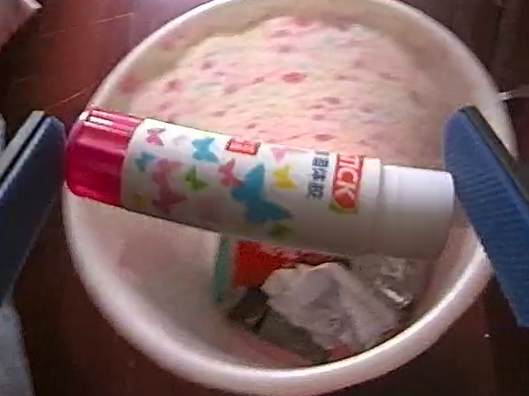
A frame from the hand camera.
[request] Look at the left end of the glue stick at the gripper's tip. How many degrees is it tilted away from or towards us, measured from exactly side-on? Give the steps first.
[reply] Ends: left x=68, y=142; right x=456, y=225
Axis, right to left (right, down, forward): x=-0.97, y=-0.22, z=0.09
Result: away by 7 deg
